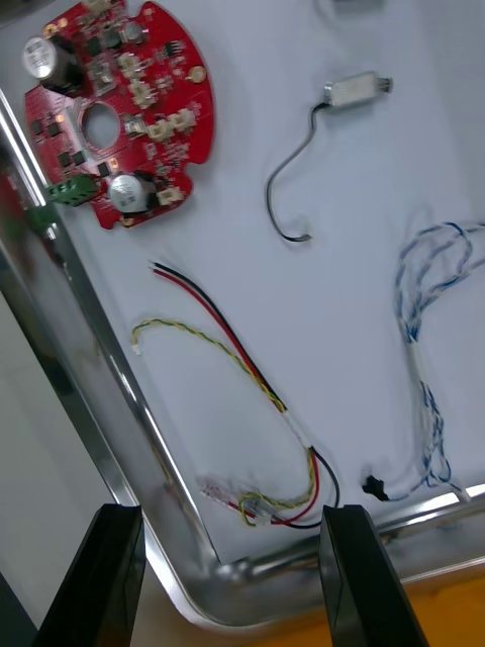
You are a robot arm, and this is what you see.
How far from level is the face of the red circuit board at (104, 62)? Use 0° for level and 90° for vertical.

11 deg

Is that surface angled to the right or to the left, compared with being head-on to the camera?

left

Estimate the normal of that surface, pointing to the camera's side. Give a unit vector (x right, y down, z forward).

[-0.21, 0.30, -0.93]

